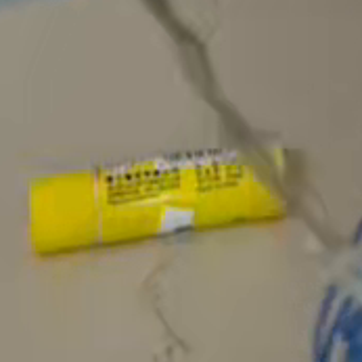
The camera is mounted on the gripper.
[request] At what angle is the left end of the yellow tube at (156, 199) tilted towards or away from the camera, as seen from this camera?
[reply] 5° towards
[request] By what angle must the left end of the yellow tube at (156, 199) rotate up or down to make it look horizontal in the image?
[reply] Turn it 9° up
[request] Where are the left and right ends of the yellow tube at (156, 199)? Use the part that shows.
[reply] (30, 219) and (279, 179)
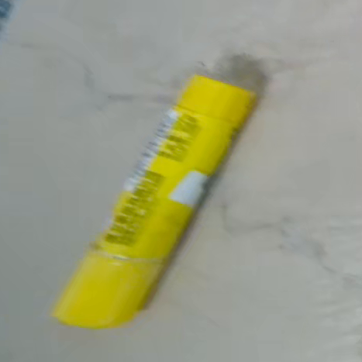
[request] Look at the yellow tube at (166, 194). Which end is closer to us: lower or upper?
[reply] Upper
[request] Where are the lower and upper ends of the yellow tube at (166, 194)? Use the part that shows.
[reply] (87, 328) and (231, 83)
